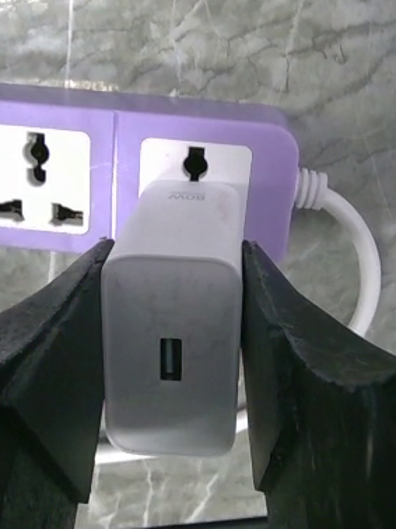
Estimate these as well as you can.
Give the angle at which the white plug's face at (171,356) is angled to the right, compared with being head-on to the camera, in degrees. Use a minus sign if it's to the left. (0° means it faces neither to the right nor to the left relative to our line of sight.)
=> -6
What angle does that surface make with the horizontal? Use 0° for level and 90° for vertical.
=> 5°
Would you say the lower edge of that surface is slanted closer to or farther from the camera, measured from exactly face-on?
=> farther from the camera
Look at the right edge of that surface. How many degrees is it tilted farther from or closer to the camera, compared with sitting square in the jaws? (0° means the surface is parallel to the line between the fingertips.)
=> closer to the camera by 2°
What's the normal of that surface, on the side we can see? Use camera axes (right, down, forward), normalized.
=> [-0.05, 0.35, -0.94]
